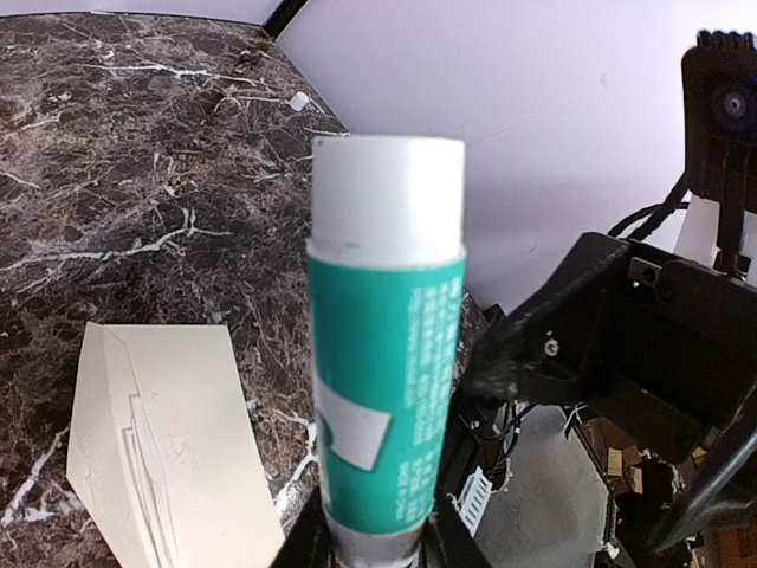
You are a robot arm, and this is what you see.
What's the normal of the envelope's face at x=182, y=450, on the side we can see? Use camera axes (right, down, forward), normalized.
(0.67, -0.47, -0.57)
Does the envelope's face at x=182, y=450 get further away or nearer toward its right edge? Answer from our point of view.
Further away
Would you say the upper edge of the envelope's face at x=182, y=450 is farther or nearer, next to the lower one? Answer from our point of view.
Farther
